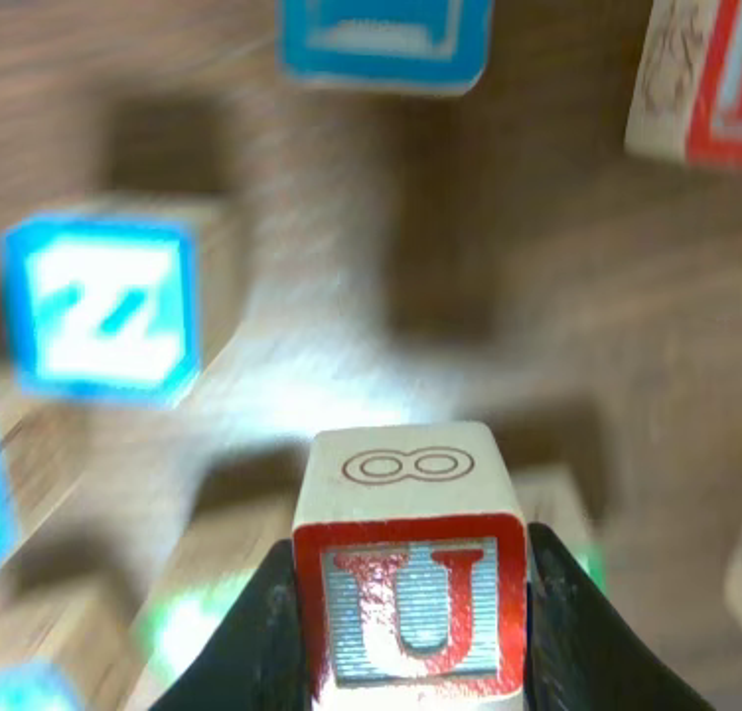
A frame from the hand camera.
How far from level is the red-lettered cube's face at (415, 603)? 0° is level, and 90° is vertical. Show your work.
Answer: Normal (right, down, forward): [0.00, 0.19, -0.98]
Up: [-0.07, 0.35, -0.93]
Result: 10 deg
